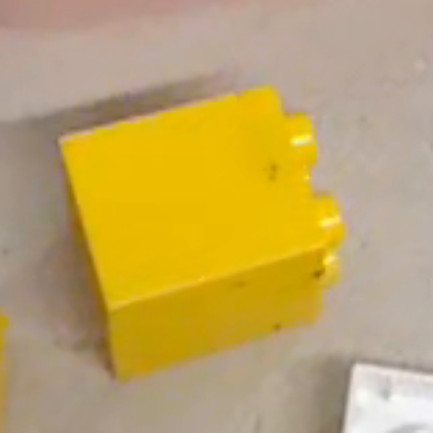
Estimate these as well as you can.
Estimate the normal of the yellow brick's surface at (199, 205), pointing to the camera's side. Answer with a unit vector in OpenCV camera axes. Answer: x=0.00, y=-0.43, z=-0.90
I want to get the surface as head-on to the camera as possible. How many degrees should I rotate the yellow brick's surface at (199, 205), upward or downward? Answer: Turn it down by 26 degrees
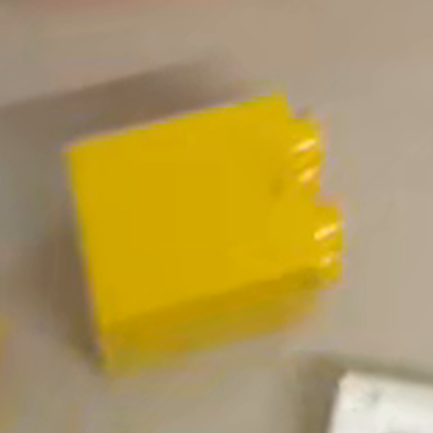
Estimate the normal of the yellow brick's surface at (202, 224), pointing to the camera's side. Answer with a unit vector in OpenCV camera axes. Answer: x=-0.01, y=-0.32, z=-0.95
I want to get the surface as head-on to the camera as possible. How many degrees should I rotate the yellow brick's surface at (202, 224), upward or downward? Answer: Turn it down by 19 degrees
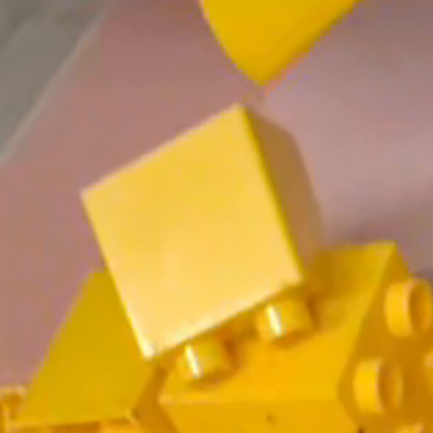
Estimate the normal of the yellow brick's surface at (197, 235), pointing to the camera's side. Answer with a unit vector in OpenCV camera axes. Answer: x=-0.27, y=-0.06, z=-0.96
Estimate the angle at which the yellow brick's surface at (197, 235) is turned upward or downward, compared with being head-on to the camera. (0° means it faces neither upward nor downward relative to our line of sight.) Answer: Up by 3 degrees
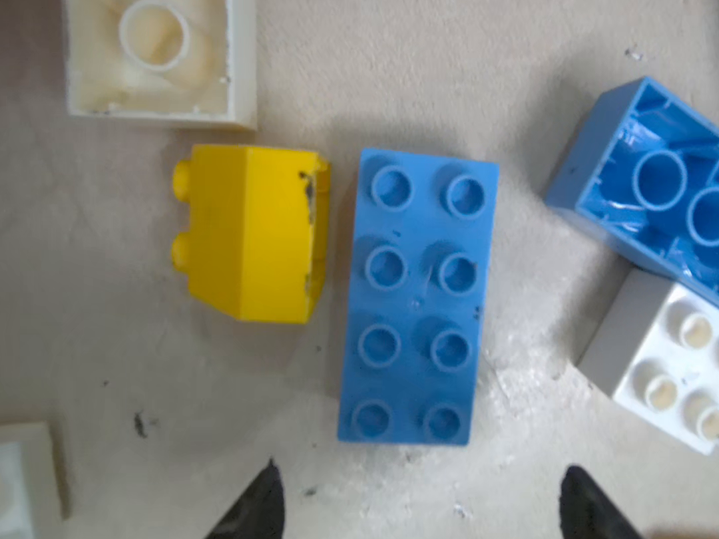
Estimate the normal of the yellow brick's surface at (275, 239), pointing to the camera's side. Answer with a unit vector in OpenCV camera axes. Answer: x=0.01, y=0.22, z=-0.98
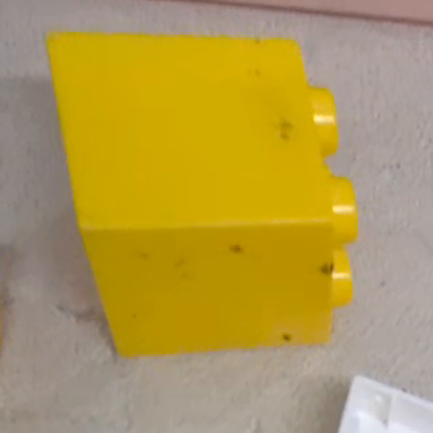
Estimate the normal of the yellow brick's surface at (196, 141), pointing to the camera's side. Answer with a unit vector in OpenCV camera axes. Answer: x=-0.03, y=-0.61, z=-0.79
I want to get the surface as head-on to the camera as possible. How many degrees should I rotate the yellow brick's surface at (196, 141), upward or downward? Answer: Turn it down by 41 degrees
